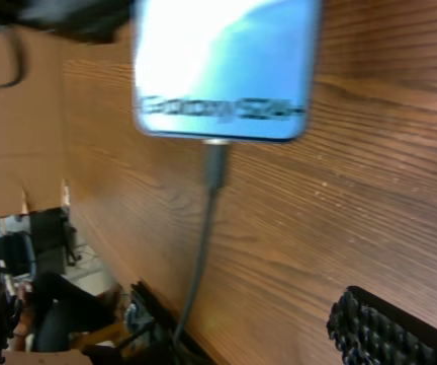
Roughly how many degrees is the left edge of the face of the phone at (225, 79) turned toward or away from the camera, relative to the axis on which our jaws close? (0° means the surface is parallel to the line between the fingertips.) 15 degrees away
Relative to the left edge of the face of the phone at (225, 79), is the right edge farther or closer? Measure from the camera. Closer
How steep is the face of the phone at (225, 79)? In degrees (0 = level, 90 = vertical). 39 degrees
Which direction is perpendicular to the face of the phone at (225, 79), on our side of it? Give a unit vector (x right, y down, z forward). (-0.16, 0.19, -0.97)
